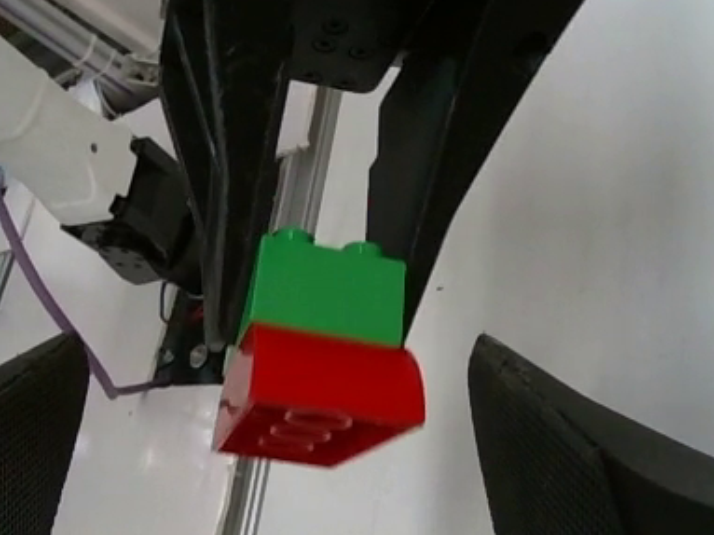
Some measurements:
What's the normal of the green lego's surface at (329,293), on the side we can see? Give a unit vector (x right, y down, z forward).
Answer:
[0.31, -0.36, -0.88]
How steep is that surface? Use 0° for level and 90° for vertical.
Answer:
55°
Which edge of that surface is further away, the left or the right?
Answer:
right
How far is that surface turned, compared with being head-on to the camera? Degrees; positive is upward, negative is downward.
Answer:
20
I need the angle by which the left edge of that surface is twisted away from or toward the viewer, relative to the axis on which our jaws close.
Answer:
14° toward
